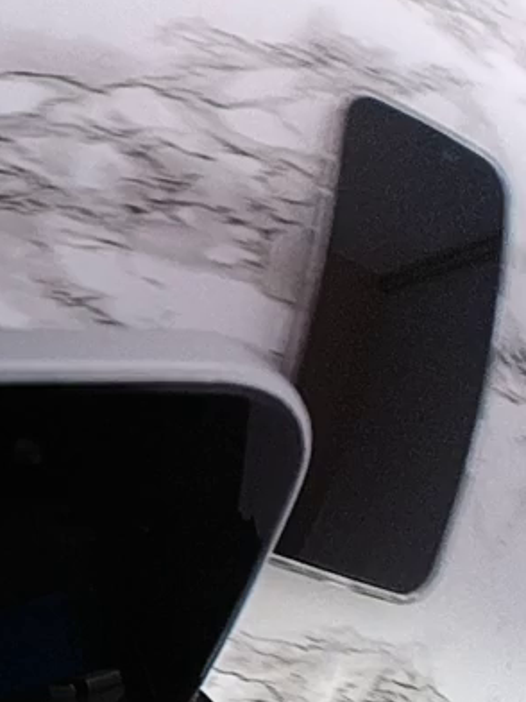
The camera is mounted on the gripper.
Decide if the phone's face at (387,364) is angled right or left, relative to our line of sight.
right
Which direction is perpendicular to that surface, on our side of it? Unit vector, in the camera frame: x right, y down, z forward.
x=0.35, y=-0.11, z=-0.93
